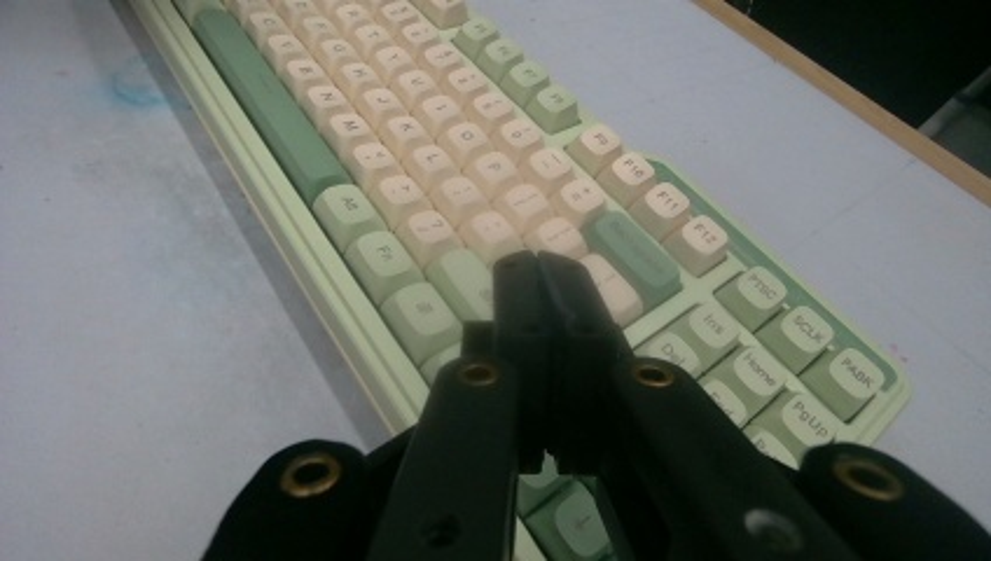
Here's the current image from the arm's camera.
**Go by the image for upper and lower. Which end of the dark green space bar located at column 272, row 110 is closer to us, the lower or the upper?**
the lower end

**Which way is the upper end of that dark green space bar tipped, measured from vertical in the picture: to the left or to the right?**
to the left

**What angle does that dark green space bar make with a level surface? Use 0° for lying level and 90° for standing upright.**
0 degrees

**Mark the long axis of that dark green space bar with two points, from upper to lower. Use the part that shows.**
column 204, row 10 and column 329, row 194

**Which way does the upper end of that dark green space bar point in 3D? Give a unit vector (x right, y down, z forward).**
x=-0.58, y=-0.72, z=0.39

